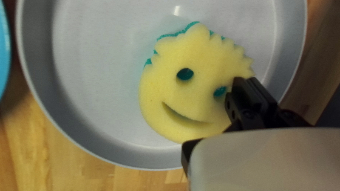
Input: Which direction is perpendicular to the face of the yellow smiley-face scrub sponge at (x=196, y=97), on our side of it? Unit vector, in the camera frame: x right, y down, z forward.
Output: (0.05, 0.36, -0.93)
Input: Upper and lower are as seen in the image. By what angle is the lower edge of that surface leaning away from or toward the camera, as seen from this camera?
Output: Away by 22°.
